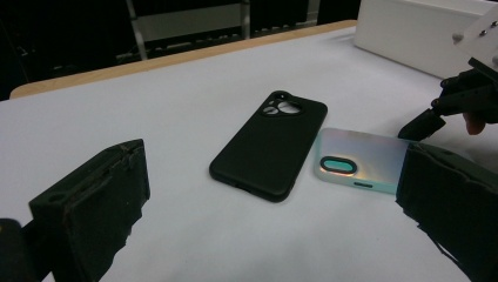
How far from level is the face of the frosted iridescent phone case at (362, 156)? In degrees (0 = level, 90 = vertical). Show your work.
Normal (right, down, forward): x=0.00, y=-0.78, z=-0.62
Up: x=0.01, y=-0.77, z=-0.64
Result: 2°.
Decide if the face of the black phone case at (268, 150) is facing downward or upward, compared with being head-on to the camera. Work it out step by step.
Normal (right, down, forward): x=0.01, y=-0.76, z=-0.65
Result: Up.
